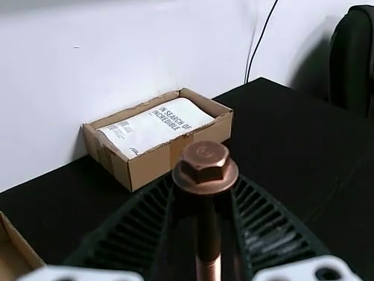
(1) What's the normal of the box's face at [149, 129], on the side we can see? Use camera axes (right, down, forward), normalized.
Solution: x=0.03, y=-0.82, z=-0.58
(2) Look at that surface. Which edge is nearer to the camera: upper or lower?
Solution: the lower edge
